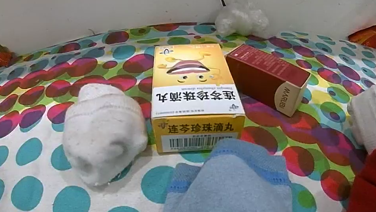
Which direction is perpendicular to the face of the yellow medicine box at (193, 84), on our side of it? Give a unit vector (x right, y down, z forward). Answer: x=0.00, y=-0.76, z=-0.65
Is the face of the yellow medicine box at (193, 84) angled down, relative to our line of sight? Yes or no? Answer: no
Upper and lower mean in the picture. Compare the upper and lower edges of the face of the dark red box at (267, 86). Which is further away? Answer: the lower edge
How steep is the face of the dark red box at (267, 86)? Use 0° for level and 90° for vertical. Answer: 89°
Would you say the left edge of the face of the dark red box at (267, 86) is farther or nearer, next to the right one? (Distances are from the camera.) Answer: farther
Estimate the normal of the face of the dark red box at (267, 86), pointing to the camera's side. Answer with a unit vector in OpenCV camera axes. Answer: x=-0.62, y=0.52, z=-0.59
